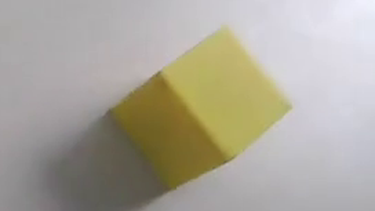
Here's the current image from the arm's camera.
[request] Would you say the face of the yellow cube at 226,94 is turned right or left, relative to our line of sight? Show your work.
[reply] Normal (right, down, forward): x=0.49, y=-0.40, z=-0.77
Result: Right.
